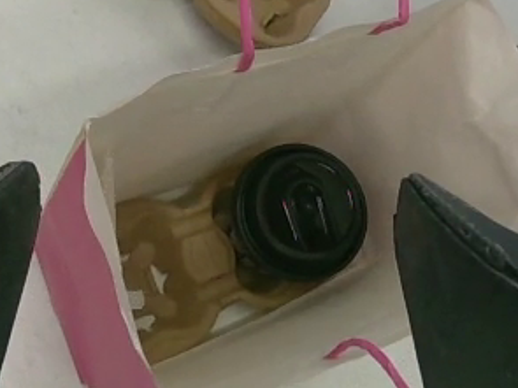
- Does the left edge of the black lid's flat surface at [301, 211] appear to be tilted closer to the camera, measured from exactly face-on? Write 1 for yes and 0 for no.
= 1
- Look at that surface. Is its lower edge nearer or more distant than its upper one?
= Nearer
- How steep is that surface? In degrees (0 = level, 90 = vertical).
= 11°
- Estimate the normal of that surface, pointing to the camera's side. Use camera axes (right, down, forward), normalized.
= x=0.17, y=-0.25, z=-0.95
